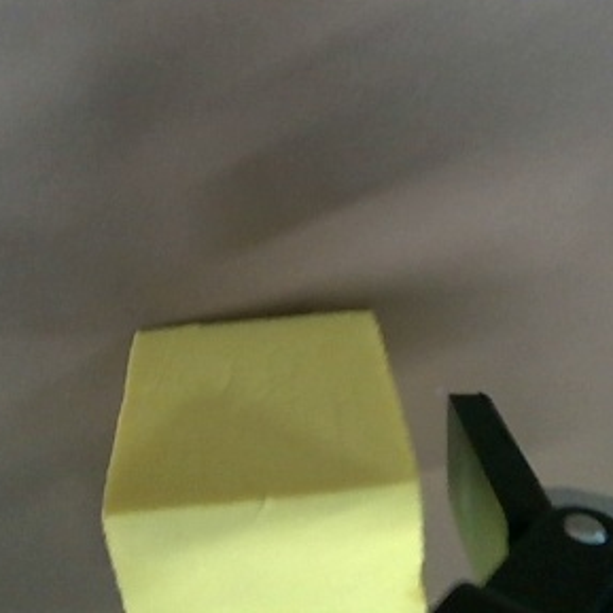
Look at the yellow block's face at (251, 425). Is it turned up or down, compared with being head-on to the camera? up
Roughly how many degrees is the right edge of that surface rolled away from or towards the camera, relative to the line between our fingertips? towards by 6°
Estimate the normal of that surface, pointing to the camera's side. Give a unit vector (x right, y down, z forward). x=-0.08, y=-0.80, z=-0.59
